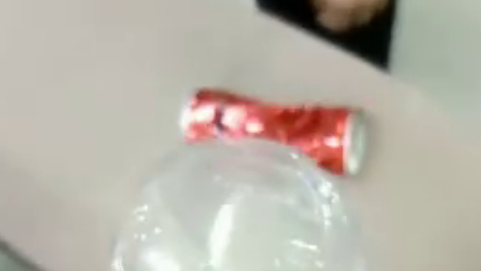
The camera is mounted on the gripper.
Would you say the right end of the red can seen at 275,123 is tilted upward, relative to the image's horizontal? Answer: no
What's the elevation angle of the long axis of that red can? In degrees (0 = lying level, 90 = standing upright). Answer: 1°
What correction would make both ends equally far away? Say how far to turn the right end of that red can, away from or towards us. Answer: turn it 17° away from us
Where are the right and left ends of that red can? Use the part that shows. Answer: 366,145 and 184,102
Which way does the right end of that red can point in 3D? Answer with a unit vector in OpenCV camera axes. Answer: [0.92, 0.23, -0.33]
